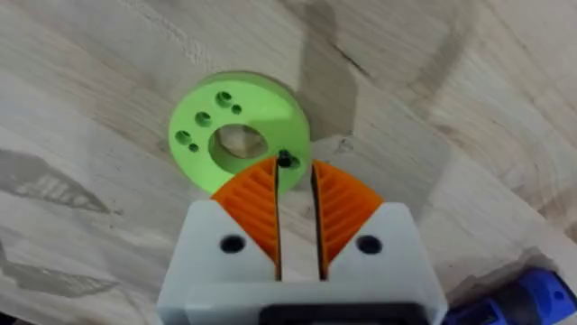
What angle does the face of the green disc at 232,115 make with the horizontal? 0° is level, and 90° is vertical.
3°
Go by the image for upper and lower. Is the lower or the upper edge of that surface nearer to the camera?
Upper
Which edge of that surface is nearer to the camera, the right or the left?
Right
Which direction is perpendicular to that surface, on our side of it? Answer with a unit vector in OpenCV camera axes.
[-0.07, 0.52, -0.85]
